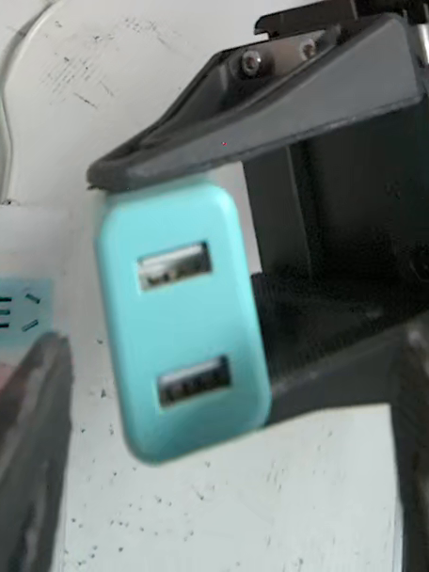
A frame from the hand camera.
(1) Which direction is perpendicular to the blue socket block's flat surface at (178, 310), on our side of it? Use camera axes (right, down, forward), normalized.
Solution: x=0.17, y=0.20, z=-0.97
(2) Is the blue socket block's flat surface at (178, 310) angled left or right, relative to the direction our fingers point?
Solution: Right
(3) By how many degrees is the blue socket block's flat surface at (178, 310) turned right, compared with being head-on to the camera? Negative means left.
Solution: 7
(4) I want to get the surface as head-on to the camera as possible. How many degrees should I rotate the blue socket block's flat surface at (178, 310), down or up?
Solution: Turn it up by 13 degrees
